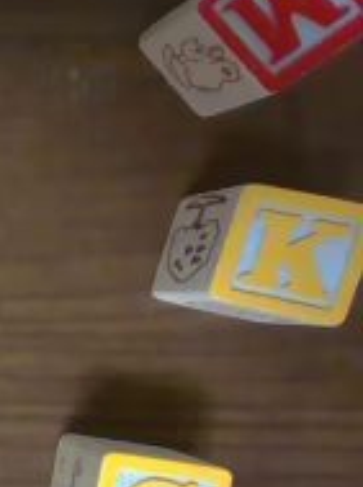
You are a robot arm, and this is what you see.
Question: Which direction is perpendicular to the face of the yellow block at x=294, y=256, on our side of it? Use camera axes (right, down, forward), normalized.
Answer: [0.43, -0.03, -0.90]

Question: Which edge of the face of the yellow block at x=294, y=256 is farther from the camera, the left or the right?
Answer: Right.

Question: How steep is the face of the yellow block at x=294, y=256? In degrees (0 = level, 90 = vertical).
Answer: 1°.

